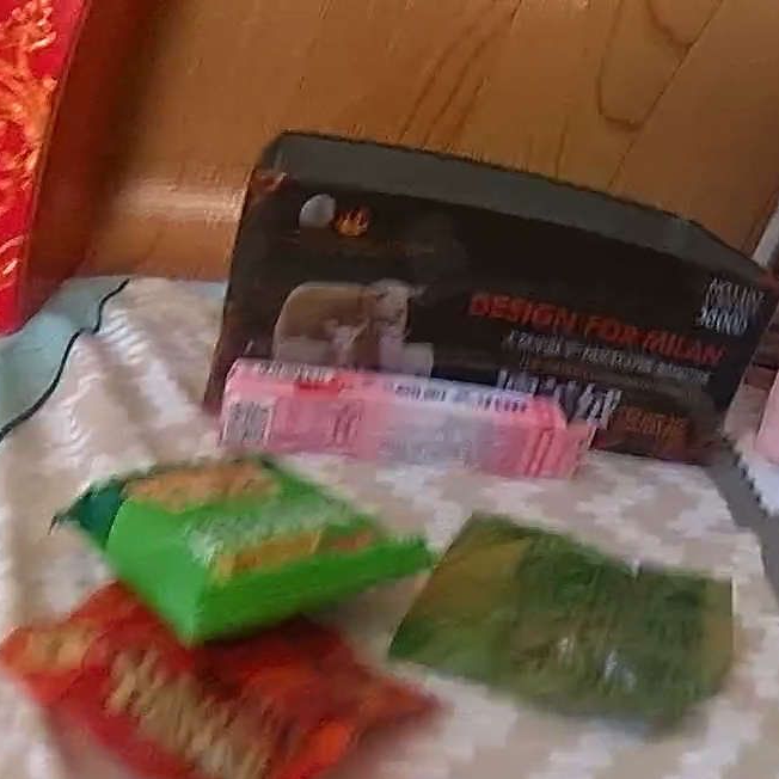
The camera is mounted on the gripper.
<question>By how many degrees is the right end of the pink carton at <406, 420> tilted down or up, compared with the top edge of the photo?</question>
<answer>down by 6 deg</answer>
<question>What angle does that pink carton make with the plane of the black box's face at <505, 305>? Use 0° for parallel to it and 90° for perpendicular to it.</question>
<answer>3 deg</answer>
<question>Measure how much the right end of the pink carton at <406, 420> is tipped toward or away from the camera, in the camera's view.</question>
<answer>away by 7 deg</answer>
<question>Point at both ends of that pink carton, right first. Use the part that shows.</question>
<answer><591, 445> and <221, 407></answer>
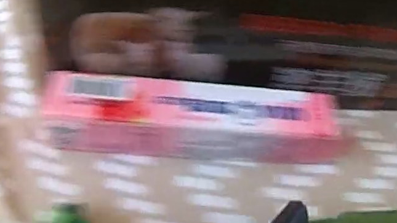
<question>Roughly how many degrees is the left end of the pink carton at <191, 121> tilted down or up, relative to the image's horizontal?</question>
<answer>up by 5 deg</answer>
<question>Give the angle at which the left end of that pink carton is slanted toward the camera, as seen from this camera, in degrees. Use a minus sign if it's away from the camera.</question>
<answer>2</answer>
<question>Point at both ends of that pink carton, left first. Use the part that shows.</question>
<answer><42, 108> and <343, 132></answer>
